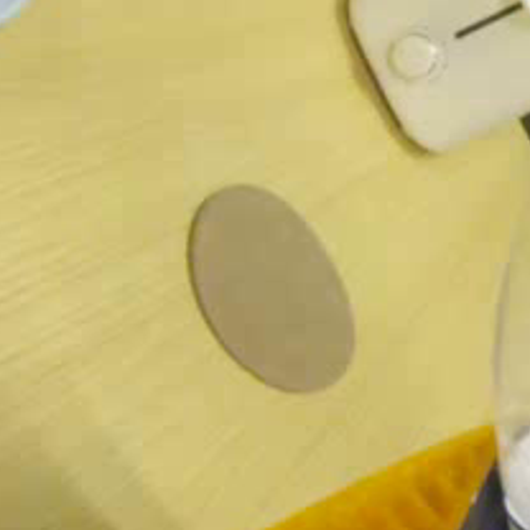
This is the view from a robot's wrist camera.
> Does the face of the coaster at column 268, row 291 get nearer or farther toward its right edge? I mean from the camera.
farther
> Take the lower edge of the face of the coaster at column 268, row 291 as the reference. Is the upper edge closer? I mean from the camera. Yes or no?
no
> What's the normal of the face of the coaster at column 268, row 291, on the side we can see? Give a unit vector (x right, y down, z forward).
[0.71, -0.36, -0.60]
